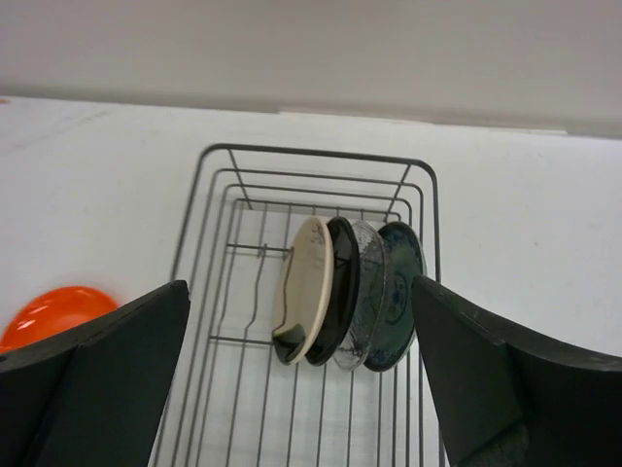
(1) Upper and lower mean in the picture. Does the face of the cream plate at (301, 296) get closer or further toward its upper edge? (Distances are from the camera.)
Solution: further
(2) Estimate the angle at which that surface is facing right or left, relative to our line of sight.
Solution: left by 70°
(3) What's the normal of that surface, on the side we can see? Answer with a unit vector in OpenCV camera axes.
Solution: x=-0.92, y=-0.22, z=-0.32
